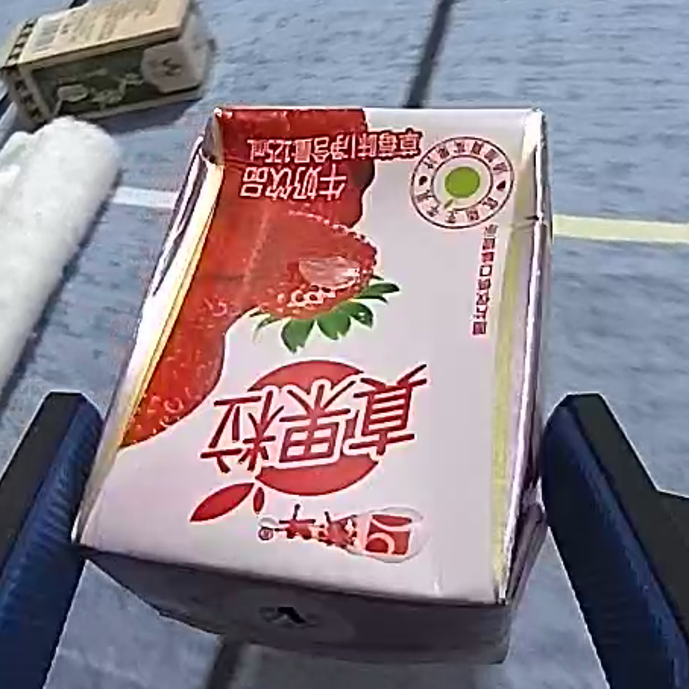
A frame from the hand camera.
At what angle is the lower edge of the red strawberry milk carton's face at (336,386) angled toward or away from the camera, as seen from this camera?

Toward by 29 degrees.

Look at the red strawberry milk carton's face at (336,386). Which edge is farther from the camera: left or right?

Left.

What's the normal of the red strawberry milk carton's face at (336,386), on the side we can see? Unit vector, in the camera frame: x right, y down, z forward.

x=-0.17, y=-0.51, z=-0.84

